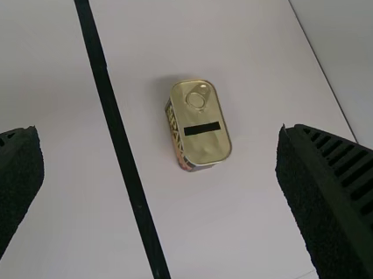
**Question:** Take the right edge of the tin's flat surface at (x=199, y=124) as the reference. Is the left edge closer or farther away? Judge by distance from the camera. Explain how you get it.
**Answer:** Normal (right, down, forward): (0.22, -0.27, -0.94)
Result: closer

